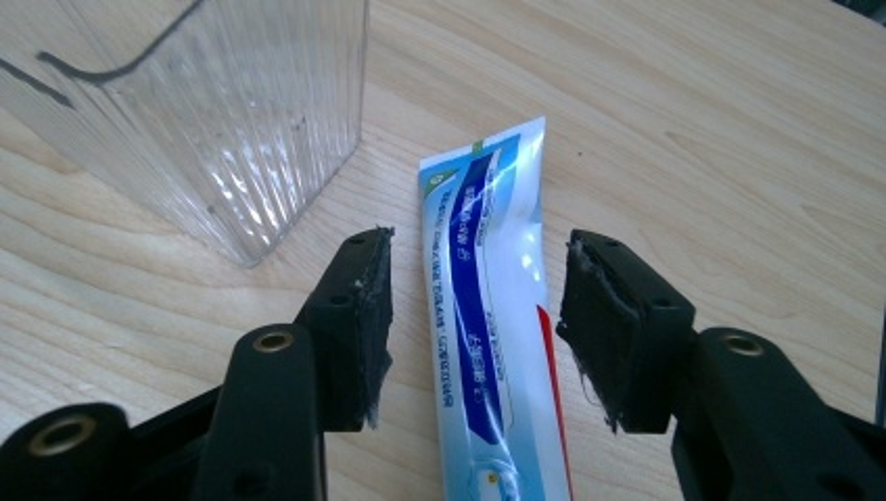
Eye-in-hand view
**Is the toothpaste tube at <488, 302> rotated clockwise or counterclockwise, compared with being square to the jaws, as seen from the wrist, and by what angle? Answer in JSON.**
{"direction": "counterclockwise", "degrees": 1}

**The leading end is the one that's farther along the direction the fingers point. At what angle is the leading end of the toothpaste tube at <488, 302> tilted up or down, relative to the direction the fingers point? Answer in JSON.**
{"direction": "up", "degrees": 46}

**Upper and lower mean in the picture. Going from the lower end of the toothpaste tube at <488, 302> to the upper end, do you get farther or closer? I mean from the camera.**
Farther

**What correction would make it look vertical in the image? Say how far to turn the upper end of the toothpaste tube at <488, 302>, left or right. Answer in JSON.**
{"turn": "right", "degrees": 3}

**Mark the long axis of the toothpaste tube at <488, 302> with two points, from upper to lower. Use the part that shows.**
<479, 122> and <498, 500>

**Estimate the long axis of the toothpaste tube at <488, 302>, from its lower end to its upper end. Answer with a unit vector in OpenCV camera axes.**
(-0.01, -0.90, 0.44)

